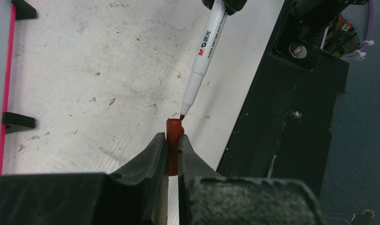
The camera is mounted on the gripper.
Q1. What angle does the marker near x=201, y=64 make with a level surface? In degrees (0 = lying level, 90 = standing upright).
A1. 38 degrees.

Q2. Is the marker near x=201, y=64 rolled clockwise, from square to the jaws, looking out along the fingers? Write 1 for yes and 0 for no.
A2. 1

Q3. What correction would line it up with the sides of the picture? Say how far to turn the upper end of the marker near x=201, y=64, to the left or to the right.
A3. Turn it 20 degrees left.

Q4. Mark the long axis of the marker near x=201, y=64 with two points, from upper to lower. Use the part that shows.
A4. x=224, y=0 and x=181, y=119

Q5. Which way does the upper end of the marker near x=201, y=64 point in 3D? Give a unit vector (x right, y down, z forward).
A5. [0.34, -0.89, -0.30]

